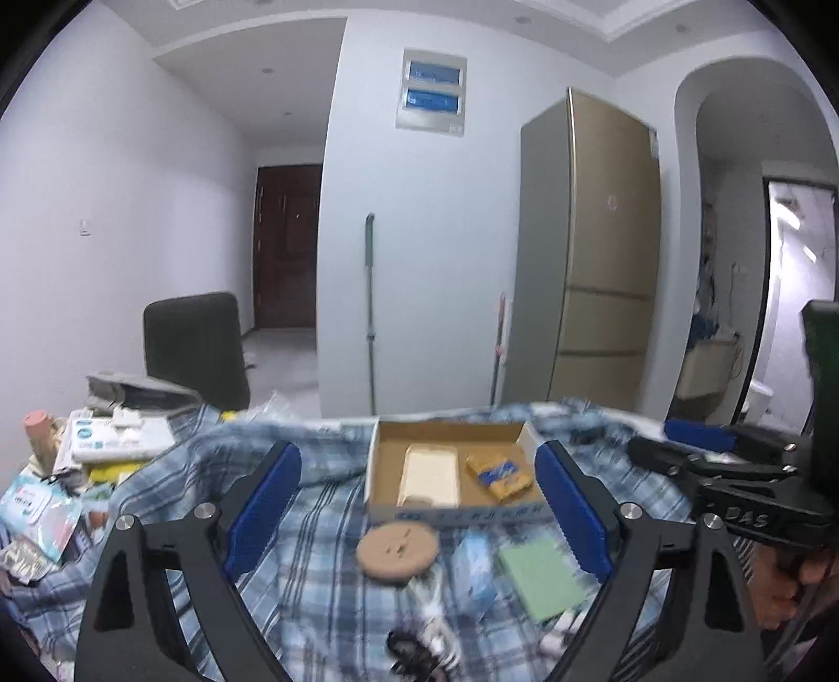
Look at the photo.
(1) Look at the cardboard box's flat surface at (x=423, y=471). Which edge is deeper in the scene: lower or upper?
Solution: the upper edge
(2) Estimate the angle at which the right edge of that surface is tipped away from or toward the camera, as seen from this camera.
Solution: away from the camera by 7 degrees
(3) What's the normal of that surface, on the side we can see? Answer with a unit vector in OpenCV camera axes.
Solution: [0.07, -0.96, -0.26]
